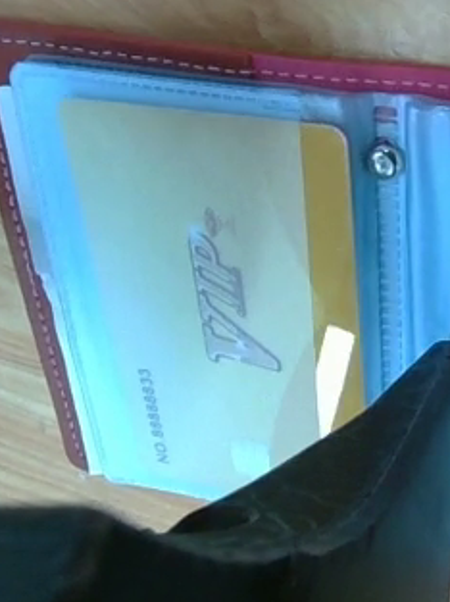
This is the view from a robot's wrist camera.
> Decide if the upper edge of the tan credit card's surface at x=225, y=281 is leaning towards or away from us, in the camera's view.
Towards.
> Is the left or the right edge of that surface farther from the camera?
Left.
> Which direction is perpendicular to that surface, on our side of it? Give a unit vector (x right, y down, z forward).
[-0.49, 0.47, -0.73]
